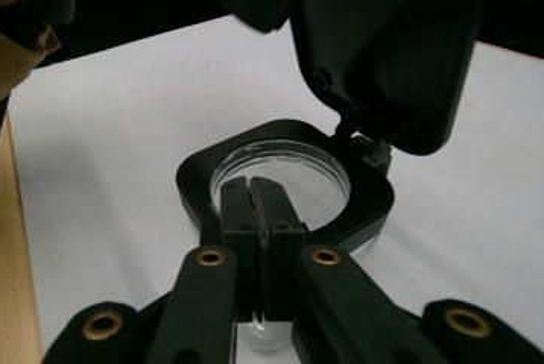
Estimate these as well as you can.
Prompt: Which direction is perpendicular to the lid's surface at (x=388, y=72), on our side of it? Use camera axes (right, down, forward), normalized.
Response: [-0.77, 0.52, -0.38]

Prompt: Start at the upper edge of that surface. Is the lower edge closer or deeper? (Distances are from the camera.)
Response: Deeper

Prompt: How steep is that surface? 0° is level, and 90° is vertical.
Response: 84 deg

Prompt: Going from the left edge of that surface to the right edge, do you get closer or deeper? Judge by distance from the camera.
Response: Closer

